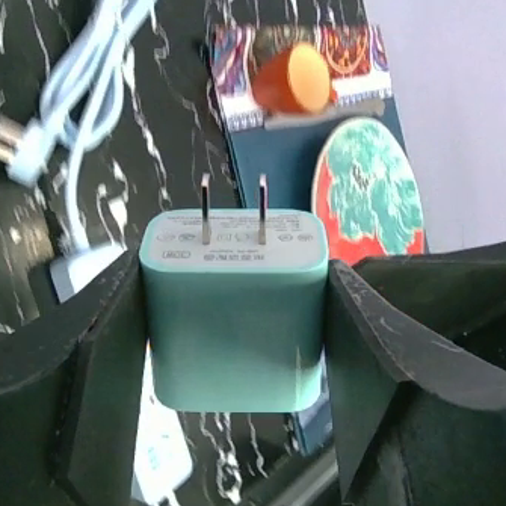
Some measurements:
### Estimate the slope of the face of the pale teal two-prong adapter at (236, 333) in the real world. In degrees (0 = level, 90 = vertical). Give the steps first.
Normal (right, down, forward): x=0.01, y=0.55, z=-0.83
Up: x=0.74, y=-0.05, z=-0.67
Result: 57 degrees

